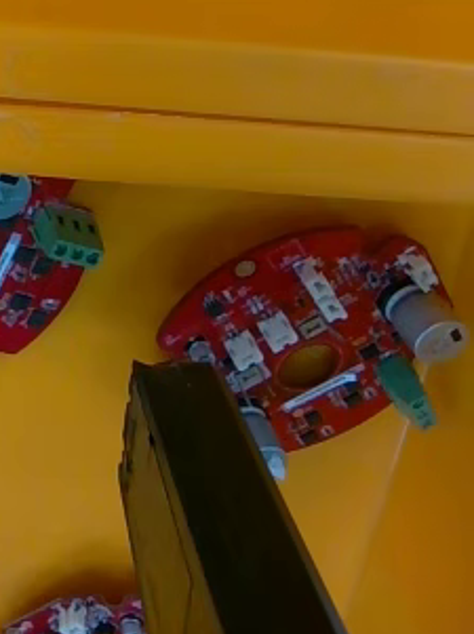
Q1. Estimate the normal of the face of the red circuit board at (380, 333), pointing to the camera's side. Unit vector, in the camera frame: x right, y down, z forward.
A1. (0.36, 0.70, -0.62)

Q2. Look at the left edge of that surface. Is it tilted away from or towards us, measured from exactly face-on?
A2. towards us

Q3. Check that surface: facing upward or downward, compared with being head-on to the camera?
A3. downward

